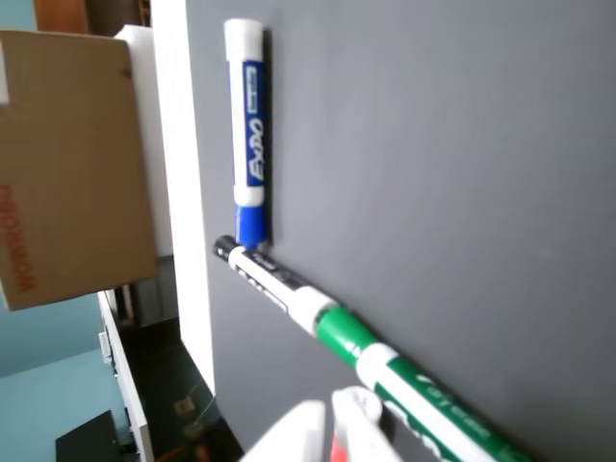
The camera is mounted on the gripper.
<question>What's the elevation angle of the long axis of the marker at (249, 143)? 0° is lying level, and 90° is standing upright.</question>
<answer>2°</answer>
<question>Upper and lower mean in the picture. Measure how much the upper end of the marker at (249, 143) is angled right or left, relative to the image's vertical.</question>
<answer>left by 2°</answer>
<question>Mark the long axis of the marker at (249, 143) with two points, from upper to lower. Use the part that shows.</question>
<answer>(245, 19) and (252, 247)</answer>
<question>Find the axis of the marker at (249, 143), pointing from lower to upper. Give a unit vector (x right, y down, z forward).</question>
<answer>(0.03, -0.95, -0.31)</answer>
